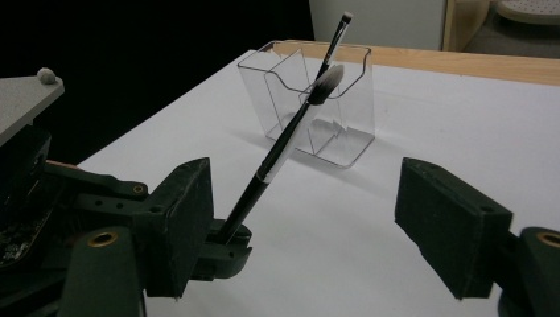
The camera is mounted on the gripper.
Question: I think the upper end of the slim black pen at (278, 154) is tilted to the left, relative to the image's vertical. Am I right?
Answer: No

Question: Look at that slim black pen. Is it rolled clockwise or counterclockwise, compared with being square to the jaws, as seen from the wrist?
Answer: CW

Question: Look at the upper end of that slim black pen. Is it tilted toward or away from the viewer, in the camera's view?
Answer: Toward

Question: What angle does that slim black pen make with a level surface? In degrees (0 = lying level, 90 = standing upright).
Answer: 48°

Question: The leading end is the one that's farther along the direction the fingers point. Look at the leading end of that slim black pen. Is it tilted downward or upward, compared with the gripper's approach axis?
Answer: Down

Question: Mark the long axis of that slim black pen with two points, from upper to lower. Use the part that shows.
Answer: (339, 64) and (218, 244)

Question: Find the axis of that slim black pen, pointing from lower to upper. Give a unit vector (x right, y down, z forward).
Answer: (0.45, -0.66, -0.61)

